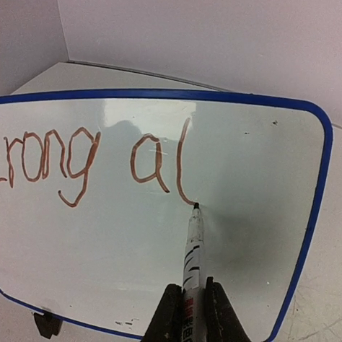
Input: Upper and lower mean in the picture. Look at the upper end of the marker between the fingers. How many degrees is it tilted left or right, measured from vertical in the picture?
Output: 1 degree right
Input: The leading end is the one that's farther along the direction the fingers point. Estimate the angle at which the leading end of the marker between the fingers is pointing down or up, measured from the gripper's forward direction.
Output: 7 degrees down
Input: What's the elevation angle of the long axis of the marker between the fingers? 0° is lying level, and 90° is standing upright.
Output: 28 degrees
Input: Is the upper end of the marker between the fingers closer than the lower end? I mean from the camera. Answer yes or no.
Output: no
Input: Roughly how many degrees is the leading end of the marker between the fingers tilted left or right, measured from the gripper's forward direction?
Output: 1 degree right
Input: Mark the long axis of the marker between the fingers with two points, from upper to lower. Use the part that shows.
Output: <195, 203> and <192, 341>
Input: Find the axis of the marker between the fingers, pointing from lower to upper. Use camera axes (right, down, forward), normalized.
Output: (0.10, -0.33, 0.94)
